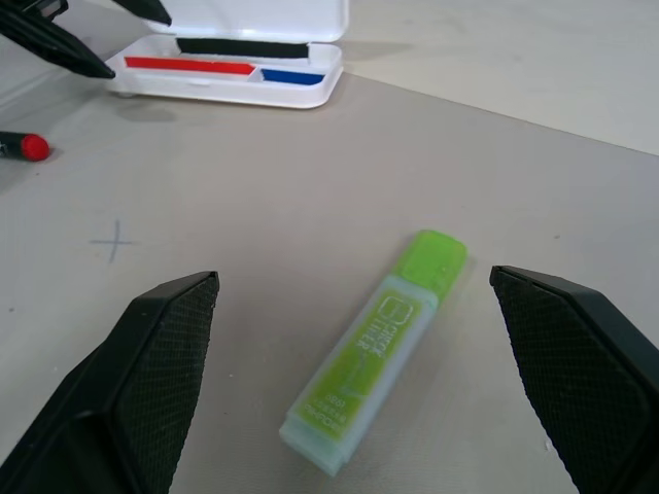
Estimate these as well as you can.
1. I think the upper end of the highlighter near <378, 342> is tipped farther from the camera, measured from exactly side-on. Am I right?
Yep
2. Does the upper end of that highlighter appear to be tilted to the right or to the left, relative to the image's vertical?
Right
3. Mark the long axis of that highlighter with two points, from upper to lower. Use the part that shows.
<446, 233> and <305, 458>
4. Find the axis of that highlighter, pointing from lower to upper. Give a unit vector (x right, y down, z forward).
(0.54, -0.62, 0.57)
